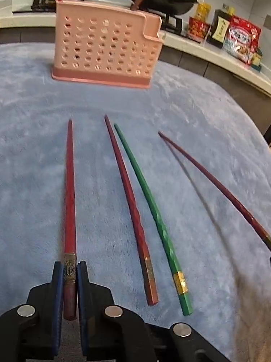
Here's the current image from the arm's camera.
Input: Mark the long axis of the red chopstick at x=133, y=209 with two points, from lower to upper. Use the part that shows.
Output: x=153, y=305 and x=105, y=115
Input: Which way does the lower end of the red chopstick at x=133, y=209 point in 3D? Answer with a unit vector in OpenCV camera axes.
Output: [0.24, 0.77, -0.59]
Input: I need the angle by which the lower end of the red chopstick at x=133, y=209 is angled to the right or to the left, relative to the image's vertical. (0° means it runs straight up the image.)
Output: 14 degrees right.
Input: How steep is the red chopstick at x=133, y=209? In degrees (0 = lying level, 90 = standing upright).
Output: 1 degree.
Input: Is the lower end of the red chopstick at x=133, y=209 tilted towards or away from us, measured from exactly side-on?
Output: Towards.
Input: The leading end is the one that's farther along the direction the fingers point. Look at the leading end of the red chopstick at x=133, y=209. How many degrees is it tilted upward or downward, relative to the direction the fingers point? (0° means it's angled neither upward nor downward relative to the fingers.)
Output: 42 degrees up.
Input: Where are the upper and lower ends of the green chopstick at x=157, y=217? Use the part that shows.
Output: x=114, y=123 and x=189, y=315
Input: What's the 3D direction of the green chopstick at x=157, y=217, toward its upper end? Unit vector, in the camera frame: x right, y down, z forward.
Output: [-0.33, -0.77, 0.55]
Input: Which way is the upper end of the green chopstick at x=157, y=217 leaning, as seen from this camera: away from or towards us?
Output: Away.
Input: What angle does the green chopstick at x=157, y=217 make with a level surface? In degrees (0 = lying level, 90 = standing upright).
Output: 1 degree.
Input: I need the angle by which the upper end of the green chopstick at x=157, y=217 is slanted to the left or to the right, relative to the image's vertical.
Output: 21 degrees left.
